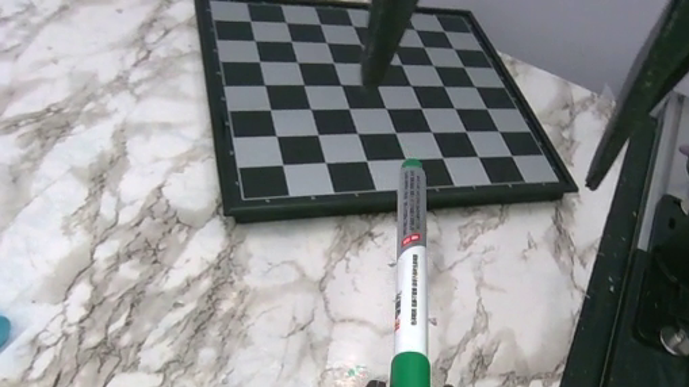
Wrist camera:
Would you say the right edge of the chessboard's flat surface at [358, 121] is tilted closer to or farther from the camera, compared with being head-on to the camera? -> Farther.
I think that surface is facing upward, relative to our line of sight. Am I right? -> Yes.
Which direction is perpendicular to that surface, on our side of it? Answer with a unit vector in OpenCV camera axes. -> x=0.08, y=-0.72, z=-0.68
